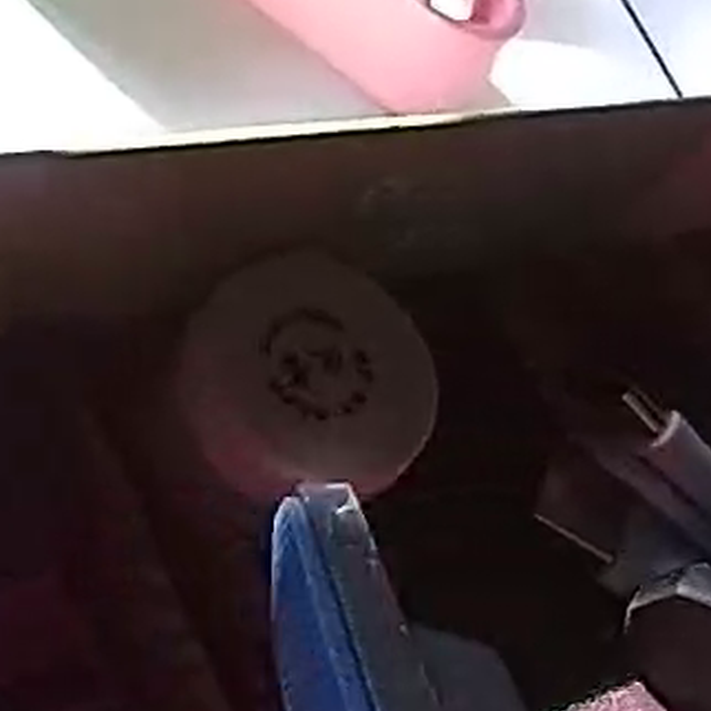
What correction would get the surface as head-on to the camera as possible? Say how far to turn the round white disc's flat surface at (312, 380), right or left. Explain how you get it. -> Normal (right, down, forward): [0.40, -0.41, -0.82]
Result: Turn it left by 24°.
